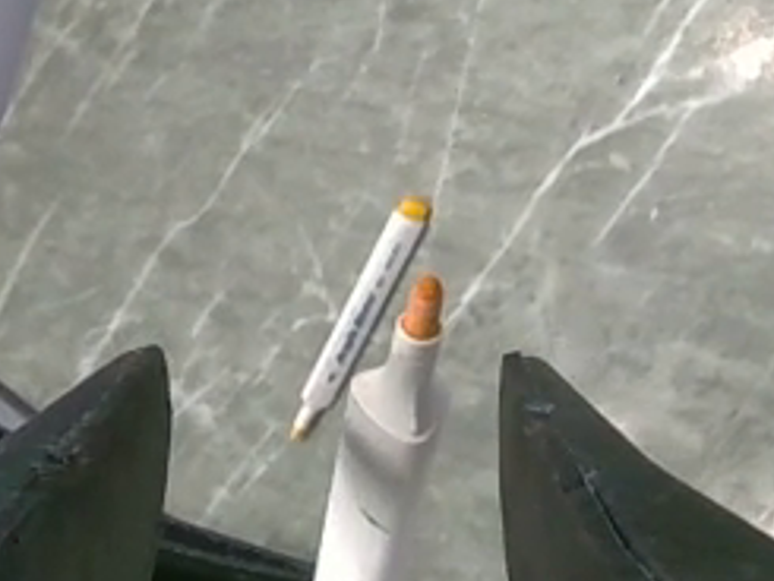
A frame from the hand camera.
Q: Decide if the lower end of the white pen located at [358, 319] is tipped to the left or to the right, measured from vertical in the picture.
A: Left
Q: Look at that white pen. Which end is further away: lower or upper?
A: The lower end
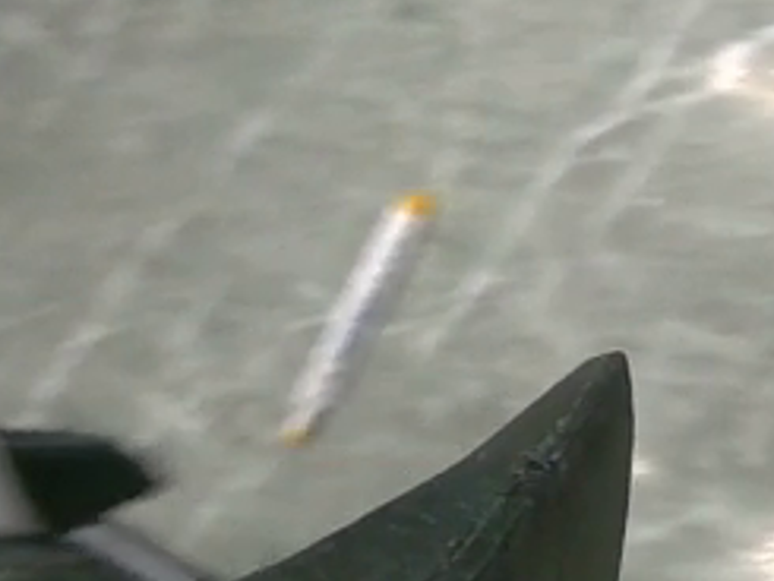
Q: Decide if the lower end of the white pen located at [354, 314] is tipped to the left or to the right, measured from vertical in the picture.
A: Left
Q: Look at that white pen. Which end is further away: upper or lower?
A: The lower end
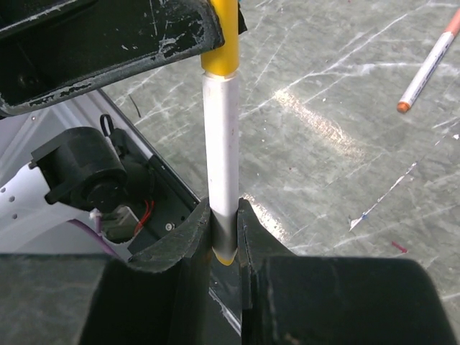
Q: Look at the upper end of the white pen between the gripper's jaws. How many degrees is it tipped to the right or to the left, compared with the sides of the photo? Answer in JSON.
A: {"direction": "left", "degrees": 1}
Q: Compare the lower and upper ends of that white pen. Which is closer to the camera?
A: The upper end
